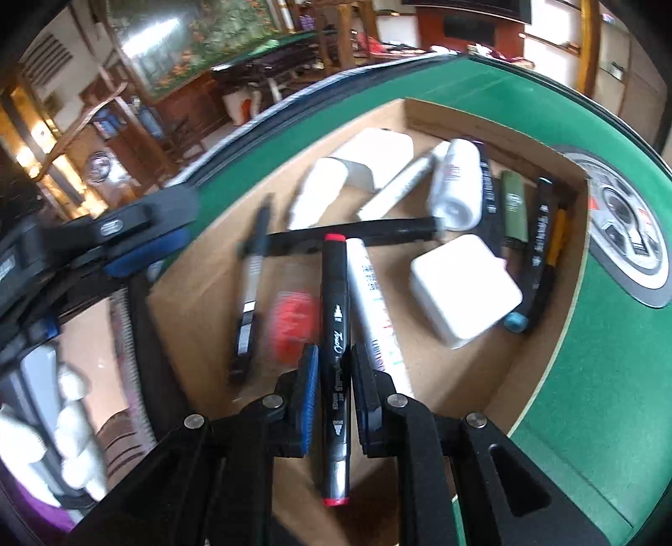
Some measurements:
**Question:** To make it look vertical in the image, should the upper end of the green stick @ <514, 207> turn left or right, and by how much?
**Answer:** turn it right by 5 deg

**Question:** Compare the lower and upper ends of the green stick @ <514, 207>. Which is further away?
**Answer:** the upper end

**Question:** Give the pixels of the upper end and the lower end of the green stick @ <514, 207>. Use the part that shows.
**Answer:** <510, 170> and <516, 244>

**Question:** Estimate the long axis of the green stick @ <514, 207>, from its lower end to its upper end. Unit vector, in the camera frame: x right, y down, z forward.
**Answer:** (0.38, -0.83, 0.41)

